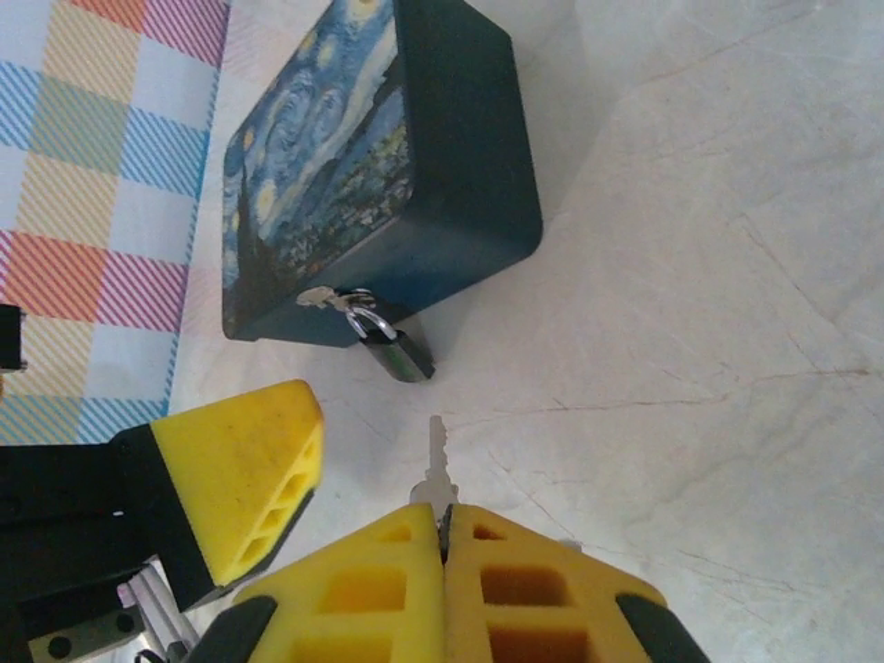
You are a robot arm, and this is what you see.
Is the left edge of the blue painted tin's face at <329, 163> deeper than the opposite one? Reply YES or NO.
YES
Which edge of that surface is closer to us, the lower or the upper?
lower
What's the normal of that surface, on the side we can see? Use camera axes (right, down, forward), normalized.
[-0.74, -0.12, -0.66]
